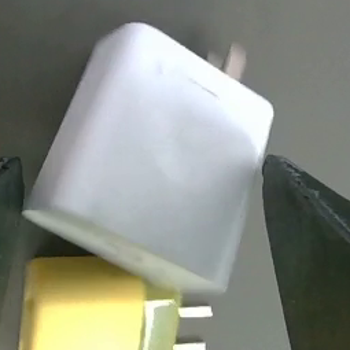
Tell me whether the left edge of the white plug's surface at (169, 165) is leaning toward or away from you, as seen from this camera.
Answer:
Toward
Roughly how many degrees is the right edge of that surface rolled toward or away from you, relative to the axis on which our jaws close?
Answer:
Away by 23°
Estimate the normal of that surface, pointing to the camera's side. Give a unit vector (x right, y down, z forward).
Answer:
(0.43, 0.03, -0.90)
